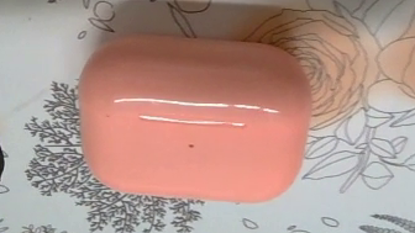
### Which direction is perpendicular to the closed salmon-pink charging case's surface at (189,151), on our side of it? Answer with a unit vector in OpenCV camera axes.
x=-0.05, y=0.59, z=-0.81

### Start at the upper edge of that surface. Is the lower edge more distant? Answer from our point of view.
yes

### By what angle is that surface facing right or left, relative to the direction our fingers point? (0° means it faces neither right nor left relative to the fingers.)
3° left

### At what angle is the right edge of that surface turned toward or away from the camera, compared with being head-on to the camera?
6° toward

